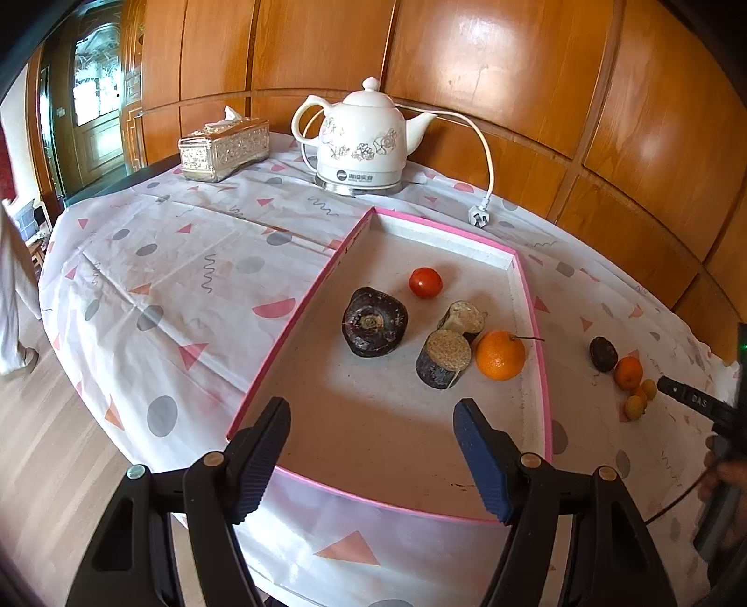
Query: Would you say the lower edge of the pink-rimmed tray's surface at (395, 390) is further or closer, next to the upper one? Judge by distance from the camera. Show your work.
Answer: Normal (right, down, forward): x=0.15, y=-0.71, z=-0.68
Result: Closer.
